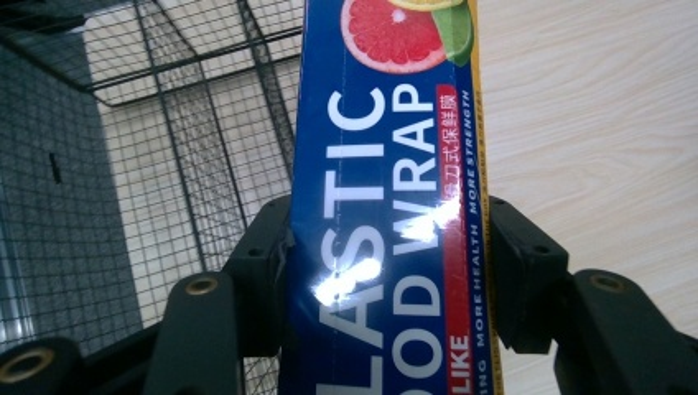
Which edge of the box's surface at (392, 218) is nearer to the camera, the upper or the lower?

the lower edge

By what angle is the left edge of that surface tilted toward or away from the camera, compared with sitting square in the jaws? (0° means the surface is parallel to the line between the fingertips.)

away from the camera by 6 degrees

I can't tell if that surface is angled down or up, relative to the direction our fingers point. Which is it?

up

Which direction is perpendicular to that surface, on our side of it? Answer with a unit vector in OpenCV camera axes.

(-0.10, -0.24, -0.96)

